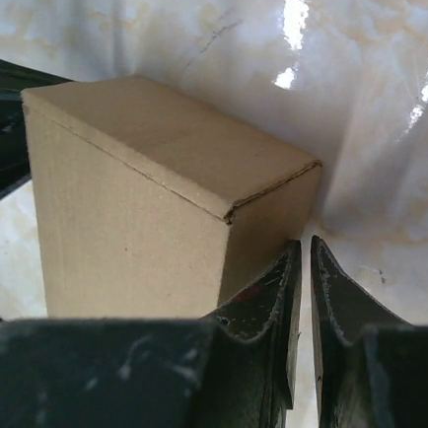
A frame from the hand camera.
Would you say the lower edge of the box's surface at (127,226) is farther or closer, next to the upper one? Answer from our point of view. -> Farther
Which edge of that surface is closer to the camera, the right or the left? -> The right edge
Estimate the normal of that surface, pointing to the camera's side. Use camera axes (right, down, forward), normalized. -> [-0.66, 0.36, -0.66]
